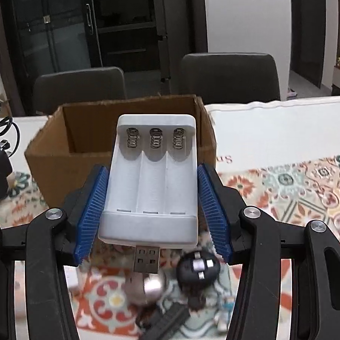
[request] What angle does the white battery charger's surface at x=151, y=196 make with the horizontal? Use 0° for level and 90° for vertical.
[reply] 18°.
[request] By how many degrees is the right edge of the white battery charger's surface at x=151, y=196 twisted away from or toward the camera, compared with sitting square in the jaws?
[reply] Toward the camera by 3°.
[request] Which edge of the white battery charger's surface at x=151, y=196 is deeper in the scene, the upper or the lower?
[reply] The upper edge.
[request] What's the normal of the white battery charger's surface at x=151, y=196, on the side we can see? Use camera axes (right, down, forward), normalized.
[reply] (0.01, -0.54, -0.84)
